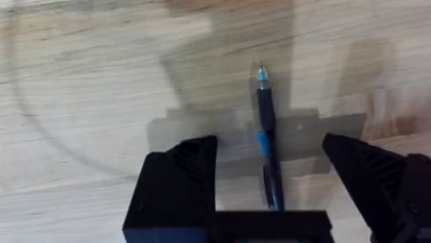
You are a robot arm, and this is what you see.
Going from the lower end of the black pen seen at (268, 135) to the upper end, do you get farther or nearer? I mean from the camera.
Nearer.
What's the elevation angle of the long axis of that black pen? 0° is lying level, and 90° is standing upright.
0°.
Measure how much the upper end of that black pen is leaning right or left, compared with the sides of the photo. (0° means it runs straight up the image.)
5° left.
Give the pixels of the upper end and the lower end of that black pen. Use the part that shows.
(262, 63) and (275, 211)
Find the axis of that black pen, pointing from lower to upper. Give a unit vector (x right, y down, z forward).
(-0.16, -0.90, -0.39)
